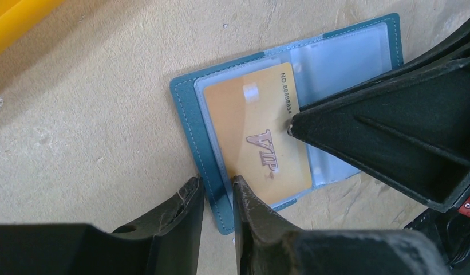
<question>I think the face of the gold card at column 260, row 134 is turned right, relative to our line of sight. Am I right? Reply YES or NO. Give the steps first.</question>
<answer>Normal (right, down, forward): x=0.25, y=0.19, z=-0.95
Result: YES</answer>
